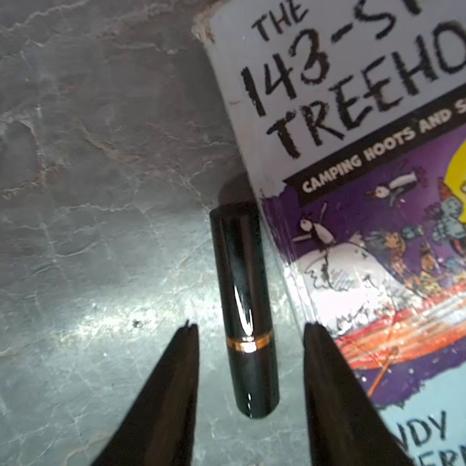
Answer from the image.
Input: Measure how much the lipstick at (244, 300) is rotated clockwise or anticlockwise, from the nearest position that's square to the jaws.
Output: Anticlockwise by 9 degrees.
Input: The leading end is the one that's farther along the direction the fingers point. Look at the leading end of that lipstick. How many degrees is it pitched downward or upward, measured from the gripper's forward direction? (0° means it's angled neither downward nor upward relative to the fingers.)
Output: Up by 67 degrees.
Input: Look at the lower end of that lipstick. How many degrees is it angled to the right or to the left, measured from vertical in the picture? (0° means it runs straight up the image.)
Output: Right by 8 degrees.
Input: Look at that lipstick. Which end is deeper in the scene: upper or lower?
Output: Lower.
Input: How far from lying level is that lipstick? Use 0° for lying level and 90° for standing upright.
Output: 3 degrees.
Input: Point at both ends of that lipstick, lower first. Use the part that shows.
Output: (260, 417) and (231, 203)
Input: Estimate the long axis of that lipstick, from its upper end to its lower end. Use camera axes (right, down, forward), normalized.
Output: x=0.15, y=0.95, z=0.26
